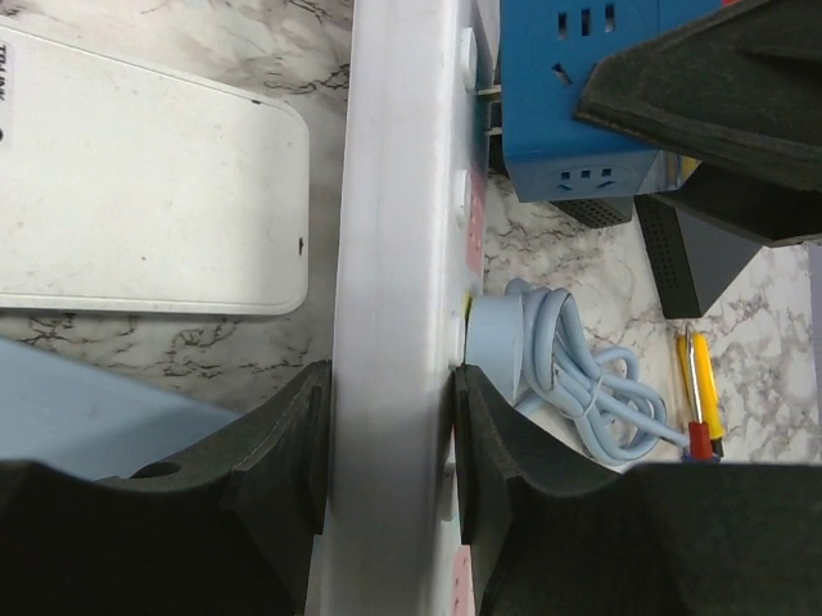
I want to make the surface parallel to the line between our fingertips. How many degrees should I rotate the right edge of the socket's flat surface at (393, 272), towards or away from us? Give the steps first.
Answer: Normal (right, down, forward): [-0.17, -0.03, -0.99]
Line between the fingertips: [1.00, 0.00, -0.01]
Result: Turn it away from us by 9 deg
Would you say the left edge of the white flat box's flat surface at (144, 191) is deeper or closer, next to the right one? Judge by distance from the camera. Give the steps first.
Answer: Normal (right, down, forward): [0.62, -0.06, -0.78]
Result: Closer
